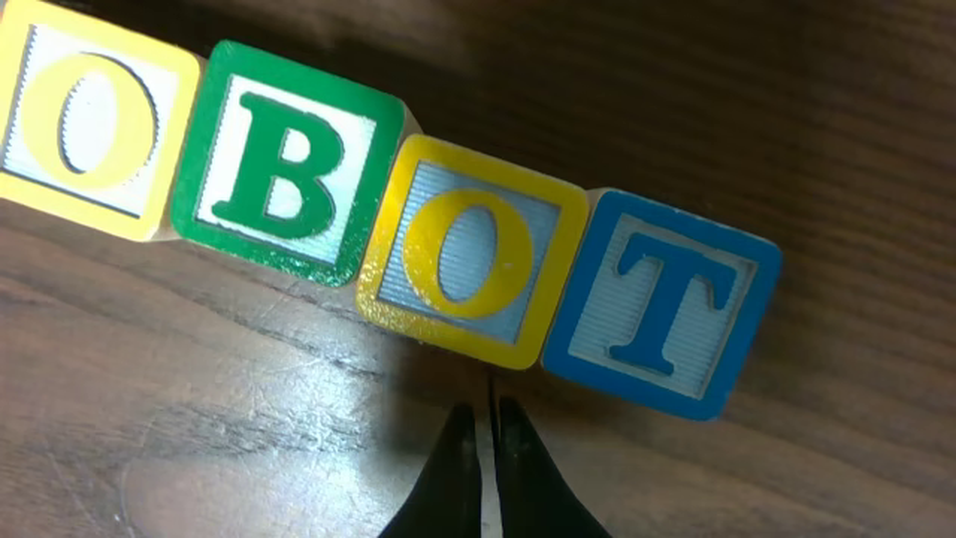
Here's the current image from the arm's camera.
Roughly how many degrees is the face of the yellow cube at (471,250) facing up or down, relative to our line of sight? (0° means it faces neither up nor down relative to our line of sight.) down by 5 deg
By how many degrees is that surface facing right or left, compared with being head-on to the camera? left by 1 deg
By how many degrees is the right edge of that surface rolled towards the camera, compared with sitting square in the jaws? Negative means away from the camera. 1
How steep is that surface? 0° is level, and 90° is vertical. 1 deg
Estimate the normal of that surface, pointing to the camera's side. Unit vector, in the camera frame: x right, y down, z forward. [-0.01, 0.13, -0.99]
